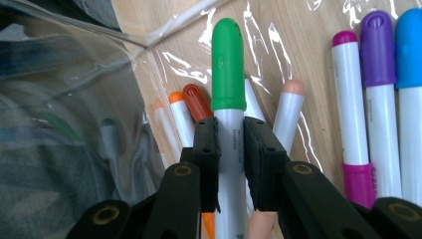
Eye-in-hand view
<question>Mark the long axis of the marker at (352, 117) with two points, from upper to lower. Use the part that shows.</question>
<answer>(343, 31) and (361, 206)</answer>
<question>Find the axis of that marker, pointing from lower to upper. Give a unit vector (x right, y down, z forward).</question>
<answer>x=-0.11, y=-0.99, z=-0.02</answer>
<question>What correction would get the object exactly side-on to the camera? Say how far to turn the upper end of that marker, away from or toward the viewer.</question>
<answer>turn it 4 deg away from the viewer</answer>
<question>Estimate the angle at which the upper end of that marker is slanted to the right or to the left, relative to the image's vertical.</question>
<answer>6 deg to the left</answer>
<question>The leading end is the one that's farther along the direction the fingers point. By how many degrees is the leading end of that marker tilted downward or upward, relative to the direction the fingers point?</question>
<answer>73 deg upward</answer>
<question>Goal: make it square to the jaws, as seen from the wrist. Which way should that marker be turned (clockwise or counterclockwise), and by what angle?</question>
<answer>turn it 7 deg clockwise</answer>
